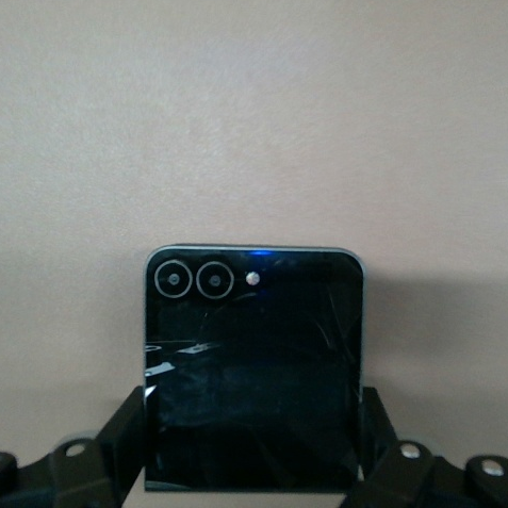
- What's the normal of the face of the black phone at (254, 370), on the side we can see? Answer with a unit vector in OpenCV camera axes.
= (-0.01, 0.01, -1.00)
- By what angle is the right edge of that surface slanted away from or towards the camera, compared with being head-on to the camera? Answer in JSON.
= {"direction": "none", "degrees": 0}
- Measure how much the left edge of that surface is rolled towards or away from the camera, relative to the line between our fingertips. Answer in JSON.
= {"direction": "towards", "degrees": 4}
